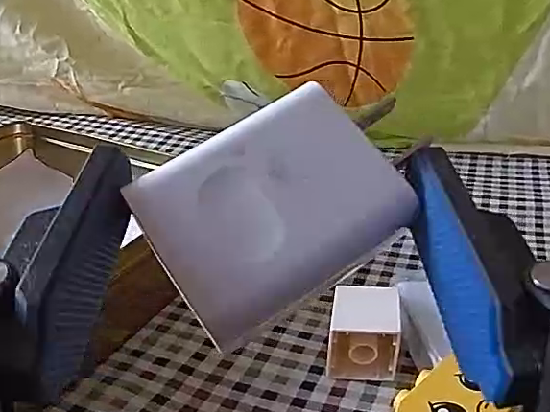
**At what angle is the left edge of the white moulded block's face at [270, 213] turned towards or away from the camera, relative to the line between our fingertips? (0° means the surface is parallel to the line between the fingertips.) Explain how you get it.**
Normal (right, down, forward): (0.03, -0.35, -0.93)
Line between the fingertips: (1.00, 0.00, 0.02)
Result: 1° towards the camera

